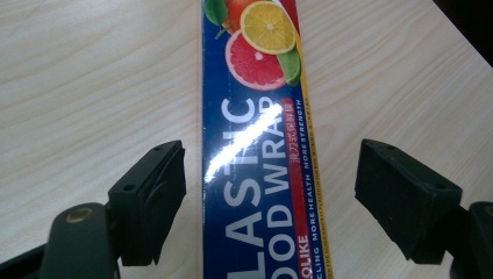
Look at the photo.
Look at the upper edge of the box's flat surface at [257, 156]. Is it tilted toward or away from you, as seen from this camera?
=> Away from me.
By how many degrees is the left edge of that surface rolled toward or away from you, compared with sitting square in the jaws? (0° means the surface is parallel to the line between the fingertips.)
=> 9° toward me.
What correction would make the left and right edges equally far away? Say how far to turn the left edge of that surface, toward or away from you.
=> Turn it 12° away from me.
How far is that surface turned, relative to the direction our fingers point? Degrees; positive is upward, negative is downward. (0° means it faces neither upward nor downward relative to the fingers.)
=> 33
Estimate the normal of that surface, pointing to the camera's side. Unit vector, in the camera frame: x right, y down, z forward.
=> x=0.16, y=-0.27, z=-0.95
